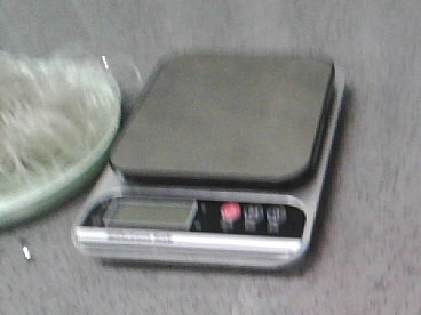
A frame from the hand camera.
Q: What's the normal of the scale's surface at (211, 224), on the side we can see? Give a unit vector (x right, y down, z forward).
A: (-0.26, -0.66, -0.70)
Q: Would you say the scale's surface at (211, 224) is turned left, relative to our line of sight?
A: Yes
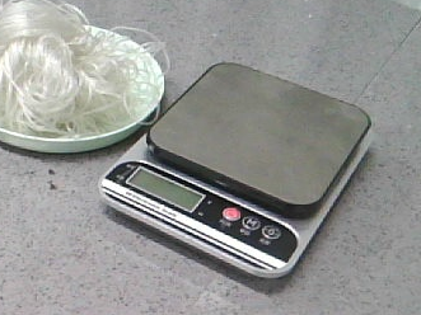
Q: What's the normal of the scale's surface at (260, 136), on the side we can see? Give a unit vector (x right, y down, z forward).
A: (0.19, -0.77, -0.61)
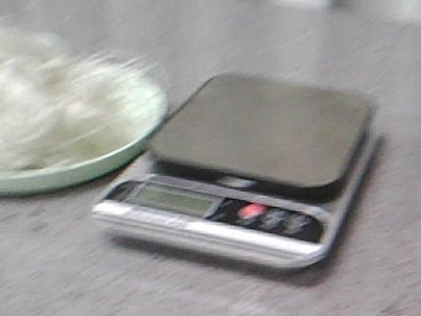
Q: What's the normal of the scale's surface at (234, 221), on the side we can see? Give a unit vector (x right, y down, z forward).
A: (-0.07, -0.81, -0.59)
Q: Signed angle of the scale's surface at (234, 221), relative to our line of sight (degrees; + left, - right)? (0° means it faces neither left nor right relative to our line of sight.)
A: 5
